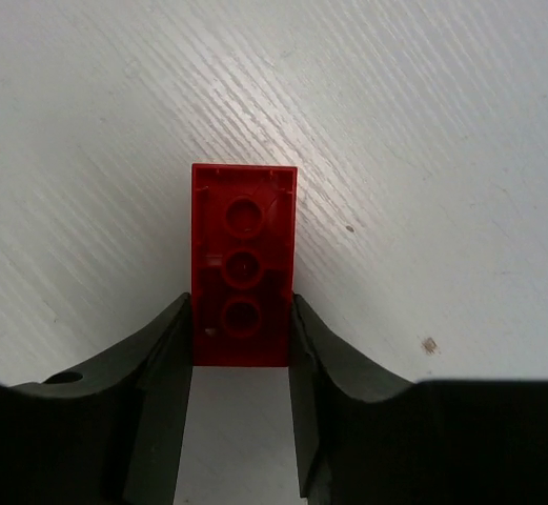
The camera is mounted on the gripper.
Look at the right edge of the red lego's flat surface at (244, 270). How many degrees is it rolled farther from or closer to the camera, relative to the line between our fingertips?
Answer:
1° farther from the camera
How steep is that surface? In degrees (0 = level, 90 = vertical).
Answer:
2°
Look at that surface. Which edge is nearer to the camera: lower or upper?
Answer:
the upper edge
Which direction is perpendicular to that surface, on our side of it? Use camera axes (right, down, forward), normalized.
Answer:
(0.04, 0.13, -0.99)
